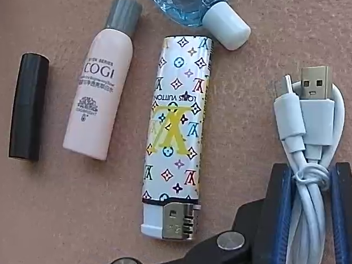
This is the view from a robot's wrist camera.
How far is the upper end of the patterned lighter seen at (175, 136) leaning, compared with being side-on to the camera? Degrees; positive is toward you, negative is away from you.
-6

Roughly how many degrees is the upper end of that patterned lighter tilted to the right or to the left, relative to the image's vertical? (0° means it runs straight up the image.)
right by 7°

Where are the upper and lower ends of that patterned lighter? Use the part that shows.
(191, 34) and (167, 239)

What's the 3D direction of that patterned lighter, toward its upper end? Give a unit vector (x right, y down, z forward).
[0.14, -0.98, 0.11]

